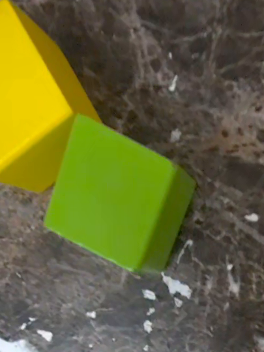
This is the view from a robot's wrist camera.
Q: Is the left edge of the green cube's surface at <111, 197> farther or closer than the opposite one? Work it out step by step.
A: Normal (right, down, forward): (-0.29, -0.14, -0.95)
Result: Farther
